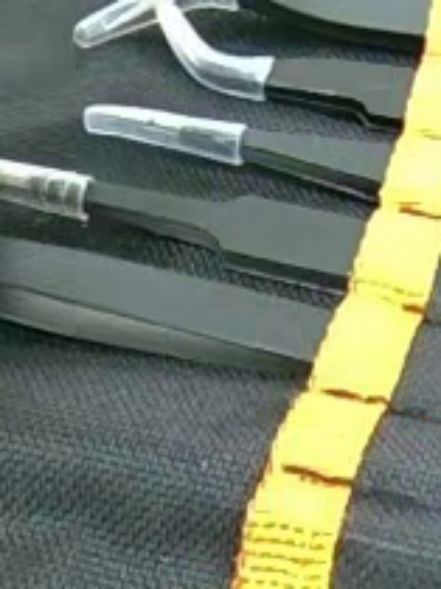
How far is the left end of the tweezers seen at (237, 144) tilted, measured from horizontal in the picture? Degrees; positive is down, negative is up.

-11

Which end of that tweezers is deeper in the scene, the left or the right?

The left end.

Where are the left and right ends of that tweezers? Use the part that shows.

(85, 114) and (386, 174)

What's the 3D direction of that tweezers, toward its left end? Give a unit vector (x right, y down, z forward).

(-0.94, -0.20, 0.28)

